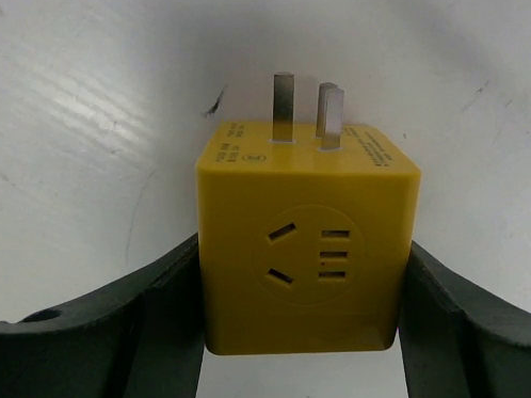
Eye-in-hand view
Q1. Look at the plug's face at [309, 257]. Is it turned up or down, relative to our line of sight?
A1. down

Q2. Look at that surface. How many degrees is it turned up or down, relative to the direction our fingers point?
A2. 29 degrees up

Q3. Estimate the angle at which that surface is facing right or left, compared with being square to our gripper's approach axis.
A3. 10 degrees right

